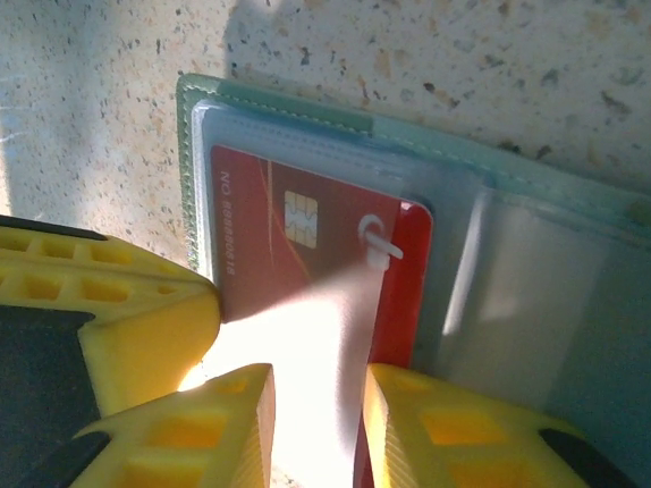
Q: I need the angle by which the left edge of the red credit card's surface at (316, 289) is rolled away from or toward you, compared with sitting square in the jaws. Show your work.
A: Normal (right, down, forward): [-0.63, 0.34, -0.70]
Line between the fingertips: [1.00, -0.01, 0.01]
Result: Away by 40°
